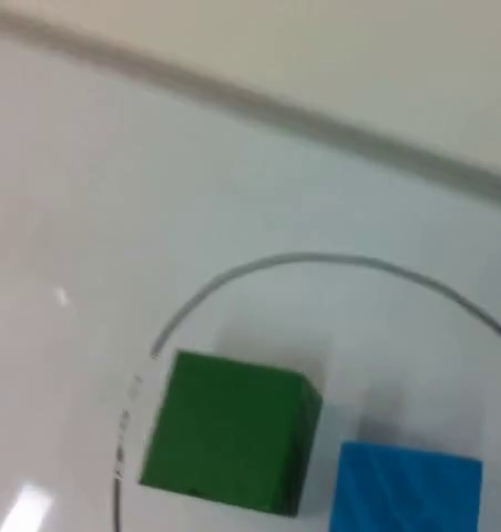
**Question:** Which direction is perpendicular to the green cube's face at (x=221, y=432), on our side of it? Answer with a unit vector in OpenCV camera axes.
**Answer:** x=-0.22, y=-0.32, z=-0.92

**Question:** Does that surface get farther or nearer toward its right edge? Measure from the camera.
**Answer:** nearer

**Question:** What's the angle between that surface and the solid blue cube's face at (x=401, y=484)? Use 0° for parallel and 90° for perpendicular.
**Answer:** 4 degrees

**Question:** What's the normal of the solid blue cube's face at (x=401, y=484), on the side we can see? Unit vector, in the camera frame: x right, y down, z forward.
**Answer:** x=-0.21, y=-0.38, z=-0.90

